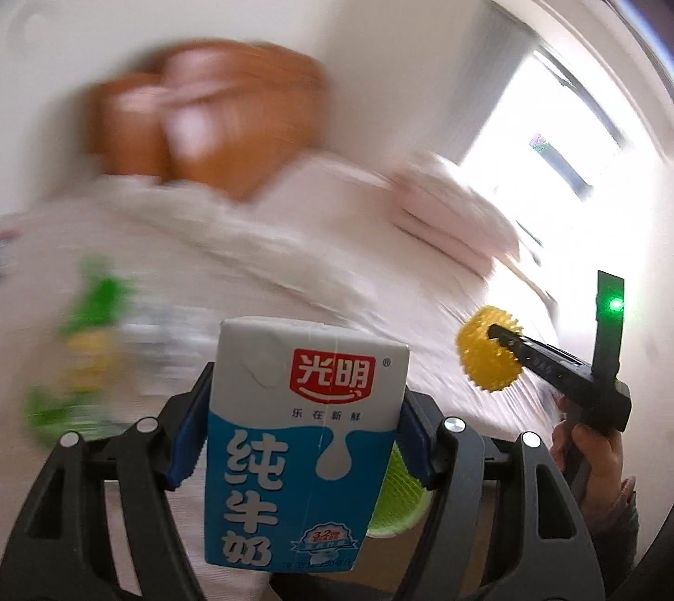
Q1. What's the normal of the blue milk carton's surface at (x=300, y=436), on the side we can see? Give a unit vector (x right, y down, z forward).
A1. [0.25, -0.14, -0.96]

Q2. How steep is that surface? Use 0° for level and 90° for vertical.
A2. 32°

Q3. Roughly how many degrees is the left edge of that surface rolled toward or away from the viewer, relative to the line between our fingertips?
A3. 6° toward

